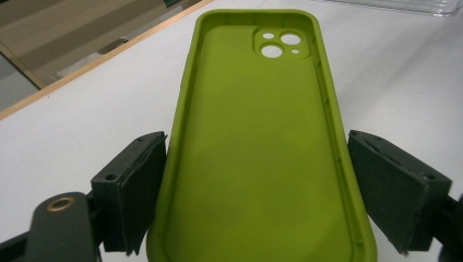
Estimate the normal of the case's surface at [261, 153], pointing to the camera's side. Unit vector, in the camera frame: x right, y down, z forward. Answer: [-0.02, -0.54, -0.84]
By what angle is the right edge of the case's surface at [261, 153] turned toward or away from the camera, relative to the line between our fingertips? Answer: 1 deg toward
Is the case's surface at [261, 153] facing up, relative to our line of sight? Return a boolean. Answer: true
